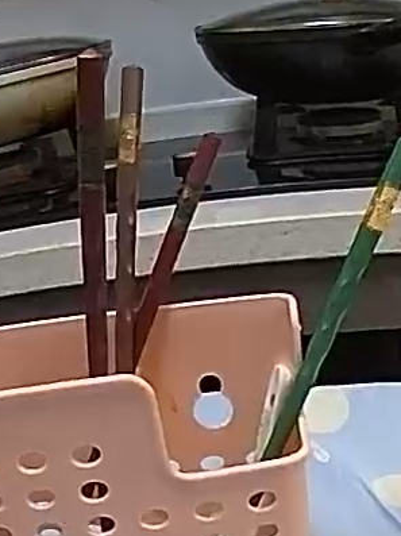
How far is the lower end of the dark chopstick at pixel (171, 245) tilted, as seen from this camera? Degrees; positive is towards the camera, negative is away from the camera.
-2
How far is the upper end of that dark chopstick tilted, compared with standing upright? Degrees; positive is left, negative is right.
-28
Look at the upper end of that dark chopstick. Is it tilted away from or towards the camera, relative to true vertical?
Away.
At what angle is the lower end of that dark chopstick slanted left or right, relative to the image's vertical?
Left by 20 degrees.
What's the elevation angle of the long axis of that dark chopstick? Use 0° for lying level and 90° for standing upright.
60 degrees.
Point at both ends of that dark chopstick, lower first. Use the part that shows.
(130, 360) and (214, 132)
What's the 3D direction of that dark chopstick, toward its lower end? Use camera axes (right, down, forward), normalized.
x=-0.34, y=0.94, z=0.05
